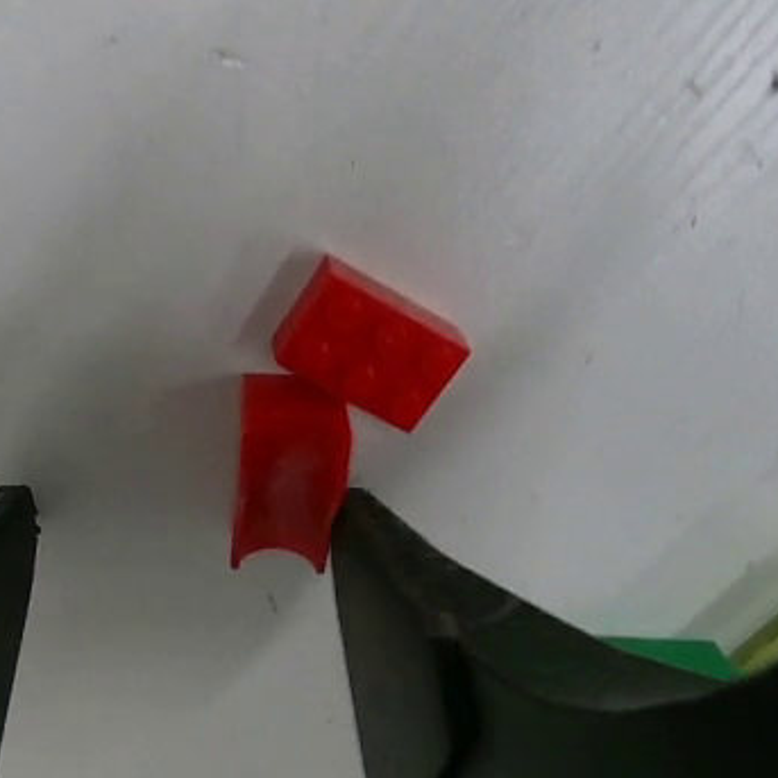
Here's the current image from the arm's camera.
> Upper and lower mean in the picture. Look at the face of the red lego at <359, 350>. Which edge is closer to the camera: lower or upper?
Upper
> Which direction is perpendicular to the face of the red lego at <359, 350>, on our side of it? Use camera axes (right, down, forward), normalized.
(0.15, 0.24, -0.96)
